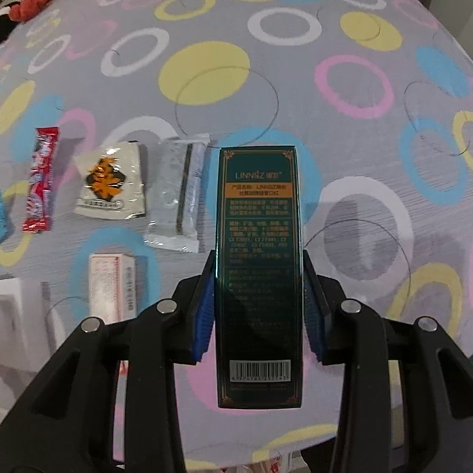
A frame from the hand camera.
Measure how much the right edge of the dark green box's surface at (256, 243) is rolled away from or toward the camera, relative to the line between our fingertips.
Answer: toward the camera by 2 degrees
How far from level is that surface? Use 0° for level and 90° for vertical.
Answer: 4 degrees
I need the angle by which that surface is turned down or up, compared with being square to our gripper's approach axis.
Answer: up by 32 degrees
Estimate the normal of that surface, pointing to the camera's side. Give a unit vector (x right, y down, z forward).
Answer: x=-0.12, y=-0.14, z=-0.98
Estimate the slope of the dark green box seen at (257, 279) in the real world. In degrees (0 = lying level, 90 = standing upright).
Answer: 2 degrees
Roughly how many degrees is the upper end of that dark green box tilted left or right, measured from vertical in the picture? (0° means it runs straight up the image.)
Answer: 0 degrees
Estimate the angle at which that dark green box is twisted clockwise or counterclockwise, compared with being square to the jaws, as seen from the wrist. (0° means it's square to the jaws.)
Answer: counterclockwise by 1 degree
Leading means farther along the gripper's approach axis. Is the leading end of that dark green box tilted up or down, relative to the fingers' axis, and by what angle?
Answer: up by 57 degrees
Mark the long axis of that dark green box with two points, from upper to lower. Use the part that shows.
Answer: (256, 145) and (259, 409)
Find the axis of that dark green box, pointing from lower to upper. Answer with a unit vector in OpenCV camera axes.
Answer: x=0.01, y=-0.99, z=0.16
